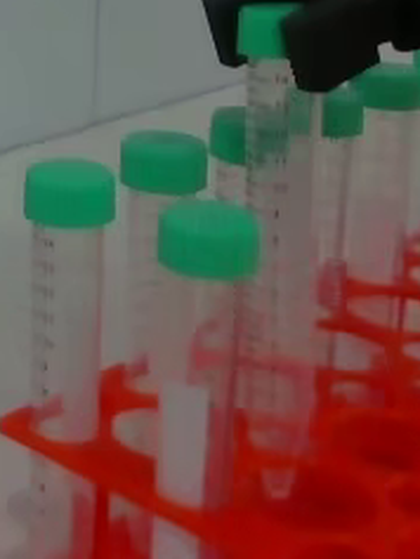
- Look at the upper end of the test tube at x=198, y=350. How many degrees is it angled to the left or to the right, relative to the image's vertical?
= 5 degrees right
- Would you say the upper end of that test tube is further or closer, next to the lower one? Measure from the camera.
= closer
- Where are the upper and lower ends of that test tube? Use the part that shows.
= x=210, y=201 and x=185, y=506
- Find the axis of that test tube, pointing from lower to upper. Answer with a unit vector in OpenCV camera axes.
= x=0.10, y=-0.92, z=-0.39
